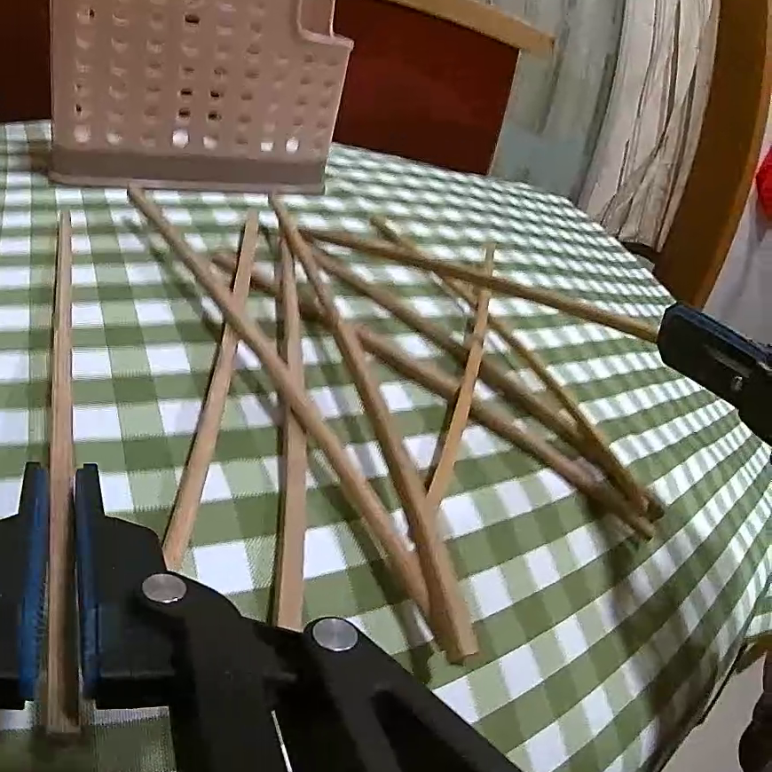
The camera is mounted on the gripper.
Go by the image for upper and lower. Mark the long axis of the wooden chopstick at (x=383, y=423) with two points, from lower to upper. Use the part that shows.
(x=460, y=663) and (x=268, y=195)
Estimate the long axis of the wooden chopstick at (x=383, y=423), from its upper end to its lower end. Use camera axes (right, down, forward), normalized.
(0.35, 0.68, -0.65)
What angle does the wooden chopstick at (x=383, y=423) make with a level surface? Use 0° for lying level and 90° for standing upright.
1°.
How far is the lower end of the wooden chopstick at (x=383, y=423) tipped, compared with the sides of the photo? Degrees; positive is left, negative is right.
-22
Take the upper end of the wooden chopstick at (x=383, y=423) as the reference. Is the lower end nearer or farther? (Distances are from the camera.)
Nearer.
